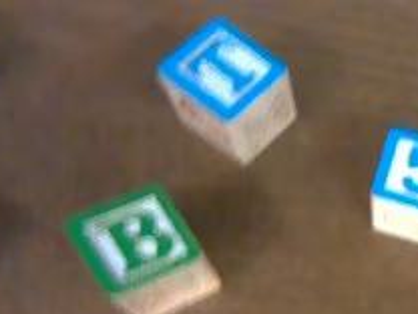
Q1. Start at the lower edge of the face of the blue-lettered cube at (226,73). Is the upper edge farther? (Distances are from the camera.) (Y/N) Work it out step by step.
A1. Normal (right, down, forward): [-0.21, -0.47, -0.86]
Result: Y

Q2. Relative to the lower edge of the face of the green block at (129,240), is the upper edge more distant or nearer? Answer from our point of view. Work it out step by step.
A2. Normal (right, down, forward): [-0.20, -0.46, -0.86]
Result: more distant

